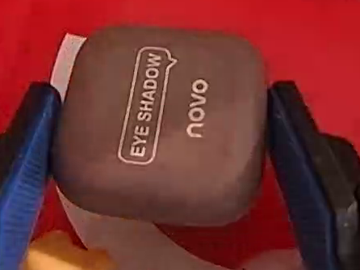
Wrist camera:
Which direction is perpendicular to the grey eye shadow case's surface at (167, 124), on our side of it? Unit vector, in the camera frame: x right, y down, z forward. (0.02, -0.24, -0.97)
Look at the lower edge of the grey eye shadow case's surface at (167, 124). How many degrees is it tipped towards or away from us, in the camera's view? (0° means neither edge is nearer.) 15° towards us
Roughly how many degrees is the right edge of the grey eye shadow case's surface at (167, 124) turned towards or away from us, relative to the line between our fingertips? 1° towards us
